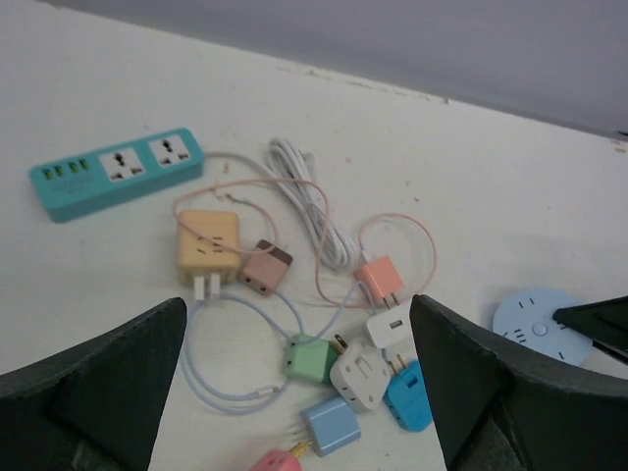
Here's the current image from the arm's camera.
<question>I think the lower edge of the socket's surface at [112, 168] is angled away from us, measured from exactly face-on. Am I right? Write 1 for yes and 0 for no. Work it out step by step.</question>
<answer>Normal (right, down, forward): (0.31, -0.38, -0.87)
Result: 0</answer>
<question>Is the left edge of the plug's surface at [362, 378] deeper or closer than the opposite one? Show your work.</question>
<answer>Normal (right, down, forward): (0.64, -0.51, -0.58)
Result: closer</answer>
